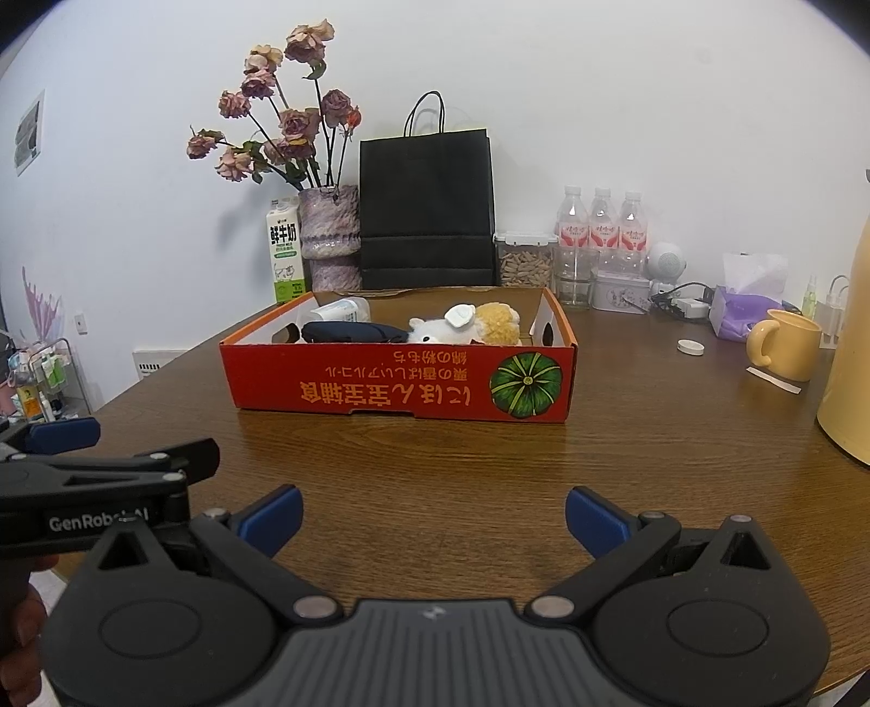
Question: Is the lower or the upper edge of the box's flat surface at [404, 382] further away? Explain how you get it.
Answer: Normal (right, down, forward): (-0.15, 0.40, -0.90)
Result: lower

